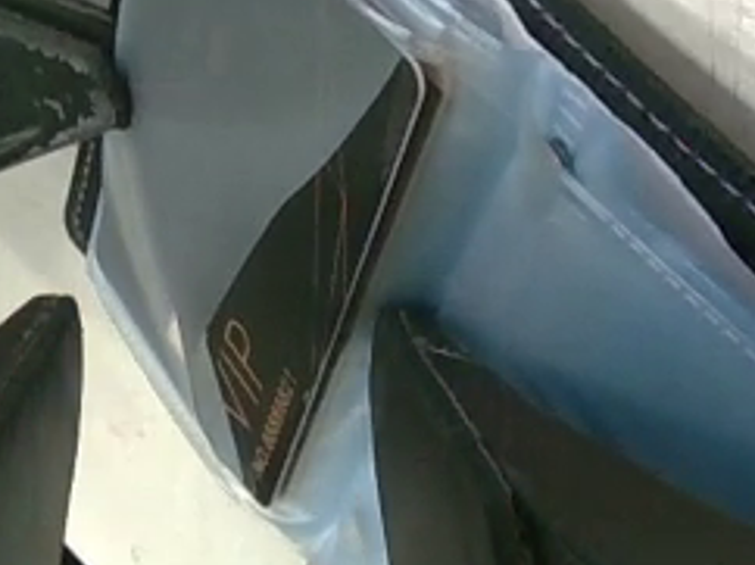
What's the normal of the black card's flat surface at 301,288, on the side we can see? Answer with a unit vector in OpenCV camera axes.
[-0.76, 0.26, -0.59]
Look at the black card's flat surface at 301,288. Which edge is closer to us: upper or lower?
The upper edge.
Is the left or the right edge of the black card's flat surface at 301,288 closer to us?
The right edge.
